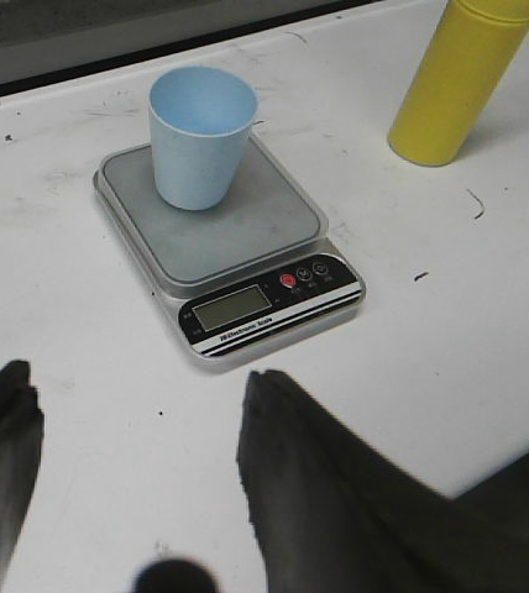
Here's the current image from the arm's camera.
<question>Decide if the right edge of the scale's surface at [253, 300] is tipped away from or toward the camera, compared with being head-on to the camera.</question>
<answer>Away from the camera.</answer>
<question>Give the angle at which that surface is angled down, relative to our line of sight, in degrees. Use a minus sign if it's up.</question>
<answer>-30</answer>
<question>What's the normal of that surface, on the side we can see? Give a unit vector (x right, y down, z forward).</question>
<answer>(0.25, -0.49, -0.83)</answer>
